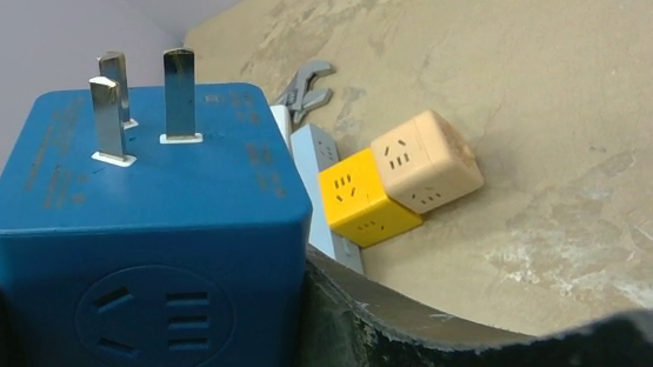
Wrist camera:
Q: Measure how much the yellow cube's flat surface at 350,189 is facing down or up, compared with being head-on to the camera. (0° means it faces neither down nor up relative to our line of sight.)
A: 23 degrees up
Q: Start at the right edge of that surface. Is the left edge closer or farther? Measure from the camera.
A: farther
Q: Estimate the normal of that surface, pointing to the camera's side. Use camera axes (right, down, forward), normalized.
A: (-0.58, -0.33, -0.75)
